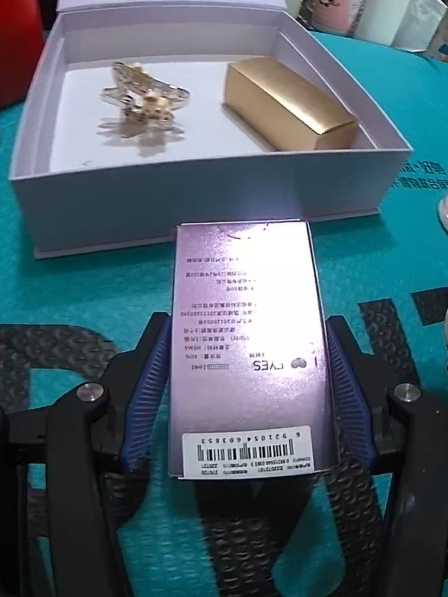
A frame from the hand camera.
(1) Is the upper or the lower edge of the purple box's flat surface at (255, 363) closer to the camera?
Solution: The lower edge.
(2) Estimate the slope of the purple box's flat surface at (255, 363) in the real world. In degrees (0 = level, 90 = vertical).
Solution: 9°.
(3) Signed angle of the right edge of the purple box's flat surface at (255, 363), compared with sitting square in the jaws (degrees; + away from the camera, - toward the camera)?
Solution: 1
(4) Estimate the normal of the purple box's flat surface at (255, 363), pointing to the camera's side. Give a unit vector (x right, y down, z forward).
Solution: [-0.01, -0.37, -0.93]
